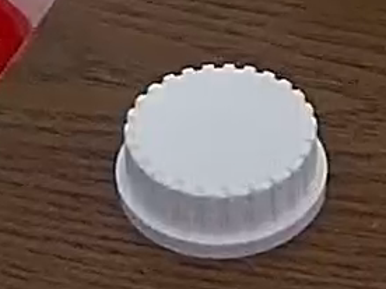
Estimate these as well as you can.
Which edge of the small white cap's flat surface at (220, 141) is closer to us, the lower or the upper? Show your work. Normal (right, down, forward): (0.01, -0.66, -0.75)
Result: lower
